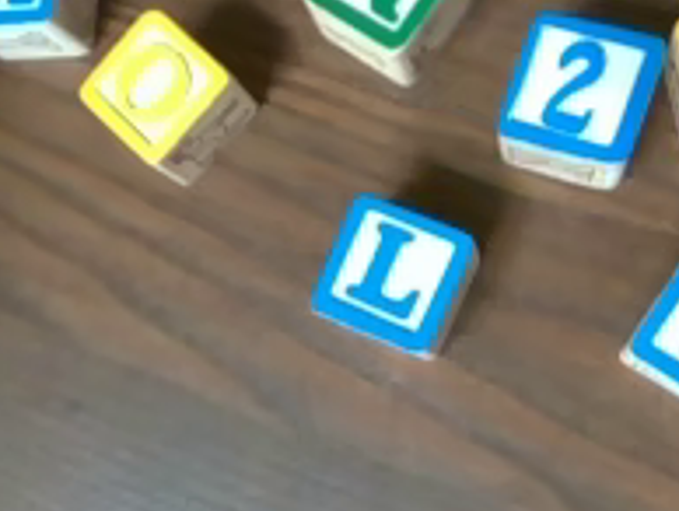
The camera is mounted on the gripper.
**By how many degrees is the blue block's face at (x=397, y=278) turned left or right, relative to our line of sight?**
left by 7 degrees

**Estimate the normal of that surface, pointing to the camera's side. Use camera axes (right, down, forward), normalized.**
(-0.17, -0.15, -0.97)

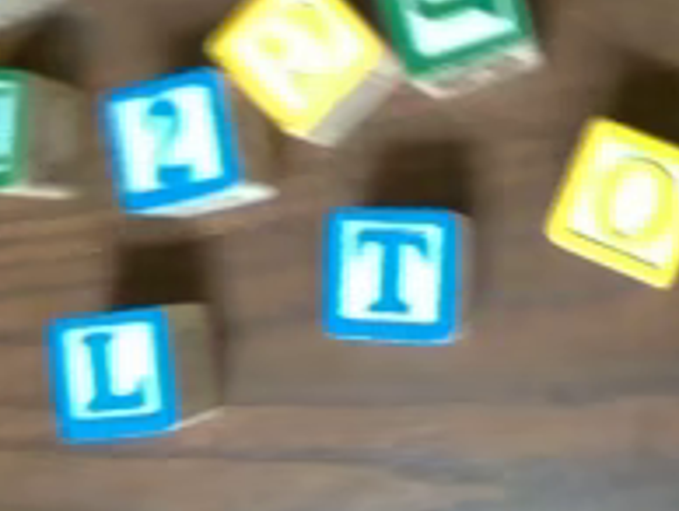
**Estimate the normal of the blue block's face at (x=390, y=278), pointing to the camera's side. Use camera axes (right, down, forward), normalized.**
(-0.24, -0.02, -0.97)

